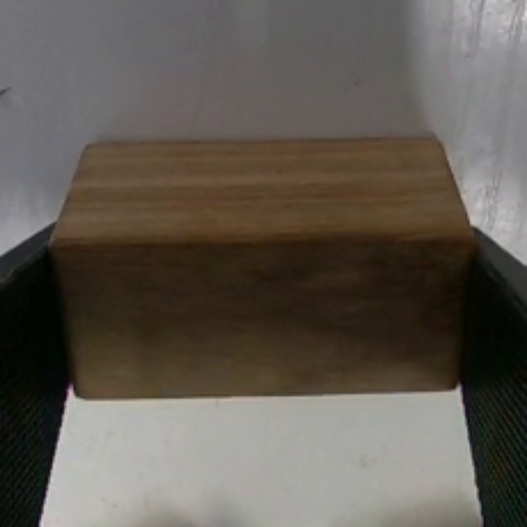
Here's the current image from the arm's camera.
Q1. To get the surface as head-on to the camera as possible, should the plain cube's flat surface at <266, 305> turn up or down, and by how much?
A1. Turn it 37° up

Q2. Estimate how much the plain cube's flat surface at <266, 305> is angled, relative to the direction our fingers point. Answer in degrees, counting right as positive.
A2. 3

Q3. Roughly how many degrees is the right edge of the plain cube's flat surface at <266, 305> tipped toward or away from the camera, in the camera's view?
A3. 0°

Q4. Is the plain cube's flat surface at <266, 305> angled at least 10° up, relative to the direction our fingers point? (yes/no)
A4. Yes

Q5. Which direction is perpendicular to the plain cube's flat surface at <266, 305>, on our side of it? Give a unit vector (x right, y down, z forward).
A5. x=0.00, y=0.56, z=-0.83

